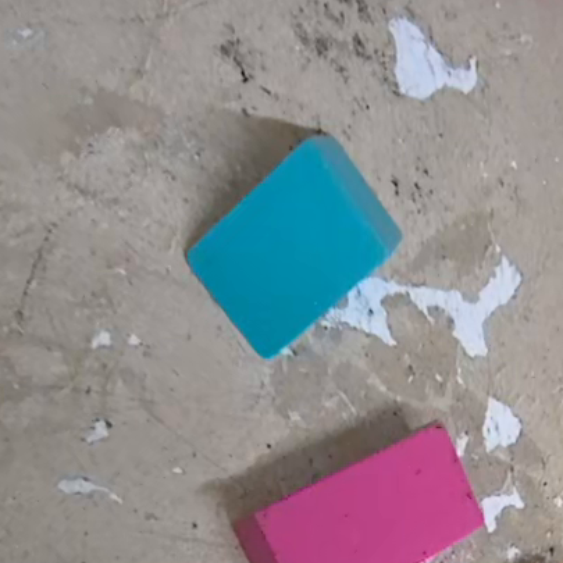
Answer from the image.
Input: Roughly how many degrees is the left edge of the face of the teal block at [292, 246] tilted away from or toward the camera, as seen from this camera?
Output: away from the camera by 11°
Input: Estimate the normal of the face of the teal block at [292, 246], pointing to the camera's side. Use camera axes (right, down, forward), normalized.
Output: [-0.20, 0.12, -0.97]
